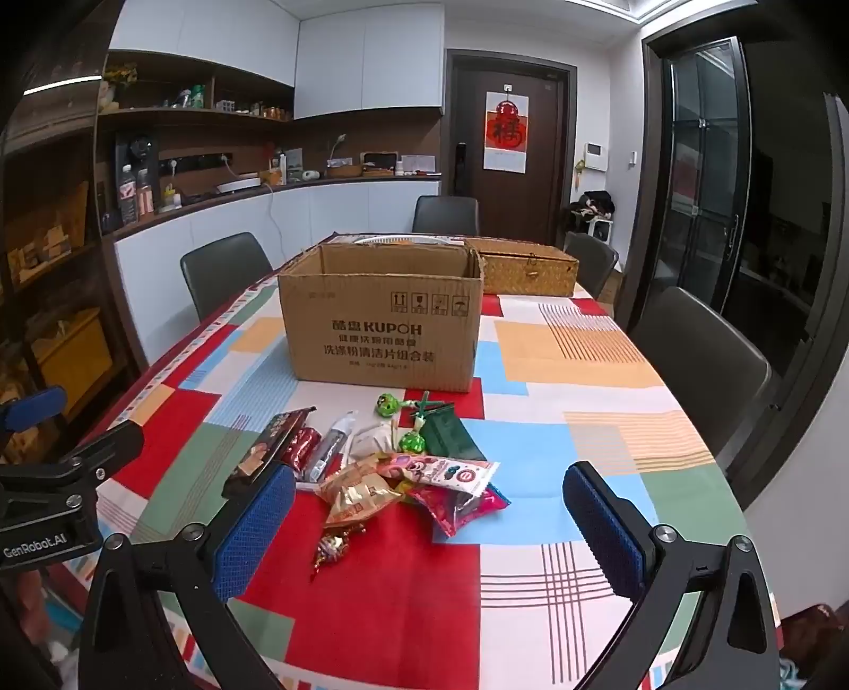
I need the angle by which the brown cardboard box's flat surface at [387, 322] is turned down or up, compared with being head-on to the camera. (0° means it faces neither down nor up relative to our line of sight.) Down by 28°
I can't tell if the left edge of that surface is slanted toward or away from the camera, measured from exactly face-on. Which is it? Away
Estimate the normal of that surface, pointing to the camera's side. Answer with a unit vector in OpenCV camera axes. x=-0.10, y=0.52, z=-0.85
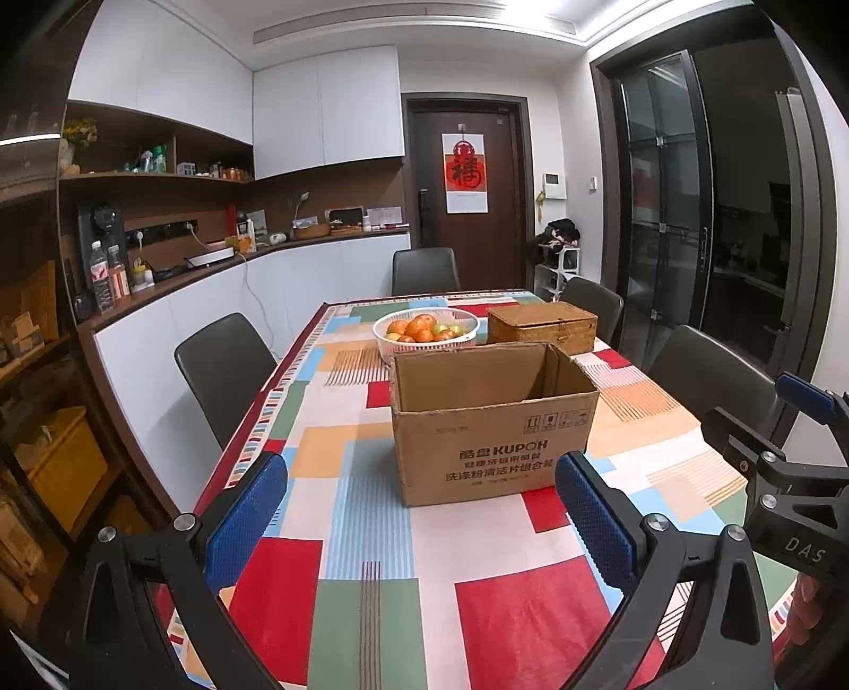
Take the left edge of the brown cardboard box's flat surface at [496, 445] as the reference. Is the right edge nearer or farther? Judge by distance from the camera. Farther
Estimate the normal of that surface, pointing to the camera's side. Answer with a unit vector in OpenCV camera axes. x=0.07, y=0.41, z=-0.91
